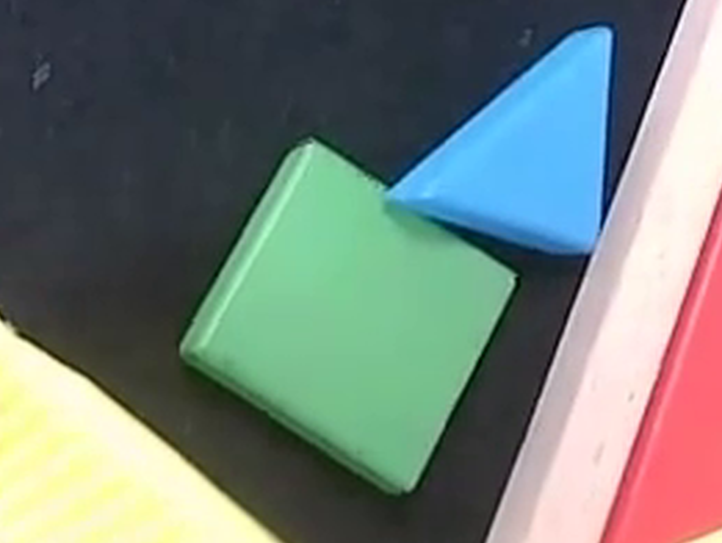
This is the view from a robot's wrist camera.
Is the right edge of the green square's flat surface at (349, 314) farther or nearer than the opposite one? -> Farther.
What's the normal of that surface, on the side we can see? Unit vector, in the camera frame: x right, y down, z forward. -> [0.41, -0.08, -0.91]
